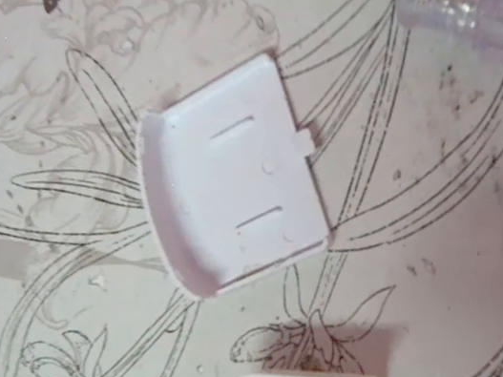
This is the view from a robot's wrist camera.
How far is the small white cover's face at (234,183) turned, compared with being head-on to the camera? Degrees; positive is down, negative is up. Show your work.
Normal (right, down, forward): (-0.51, -0.05, -0.86)
Result: -4
